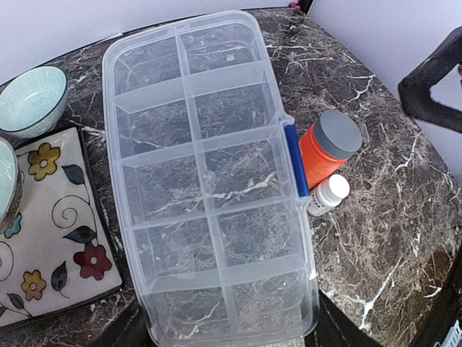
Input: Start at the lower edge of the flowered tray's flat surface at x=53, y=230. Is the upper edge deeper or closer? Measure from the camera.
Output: deeper
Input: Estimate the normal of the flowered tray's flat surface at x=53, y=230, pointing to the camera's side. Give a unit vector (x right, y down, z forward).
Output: (0.17, -0.44, -0.88)
